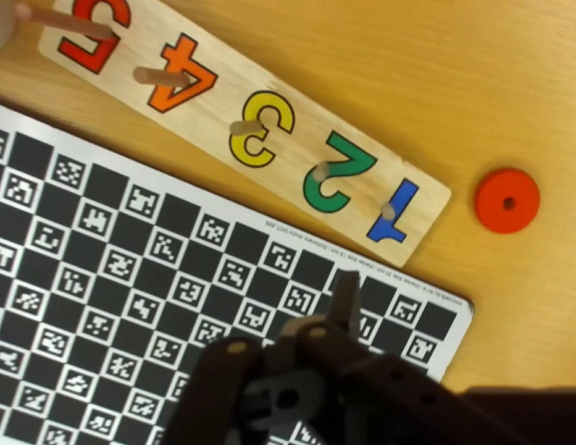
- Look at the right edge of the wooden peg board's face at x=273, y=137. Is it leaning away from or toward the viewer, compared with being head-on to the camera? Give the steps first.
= Normal (right, down, forward): x=-0.21, y=0.28, z=-0.94
Result: toward
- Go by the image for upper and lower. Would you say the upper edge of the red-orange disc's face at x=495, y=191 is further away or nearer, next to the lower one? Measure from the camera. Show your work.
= Normal (right, down, forward): x=-0.22, y=0.26, z=-0.94
Result: nearer
